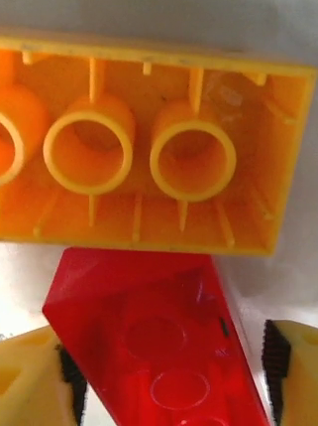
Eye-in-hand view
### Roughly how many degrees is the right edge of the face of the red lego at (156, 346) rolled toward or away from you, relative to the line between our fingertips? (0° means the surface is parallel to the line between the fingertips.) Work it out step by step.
Normal (right, down, forward): [0.06, 0.44, -0.90]
Line between the fingertips: [1.00, 0.00, -0.04]
Result: away by 5°

